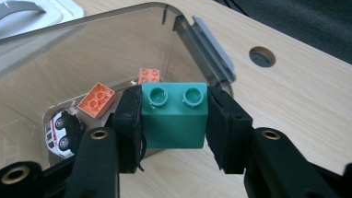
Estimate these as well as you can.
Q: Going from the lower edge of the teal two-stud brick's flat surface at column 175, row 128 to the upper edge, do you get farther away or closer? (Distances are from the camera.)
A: Closer
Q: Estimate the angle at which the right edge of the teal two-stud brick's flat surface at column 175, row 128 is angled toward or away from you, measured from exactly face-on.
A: 4 deg away
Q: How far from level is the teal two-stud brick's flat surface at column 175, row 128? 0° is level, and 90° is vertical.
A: 60 deg
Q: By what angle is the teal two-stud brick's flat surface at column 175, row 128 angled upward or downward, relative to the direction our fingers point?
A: 13 deg down
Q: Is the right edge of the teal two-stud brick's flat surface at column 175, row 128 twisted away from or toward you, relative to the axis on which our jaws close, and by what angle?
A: 1 deg toward
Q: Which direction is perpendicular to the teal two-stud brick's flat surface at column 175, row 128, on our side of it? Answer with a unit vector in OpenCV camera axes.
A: [0.06, 0.56, -0.83]
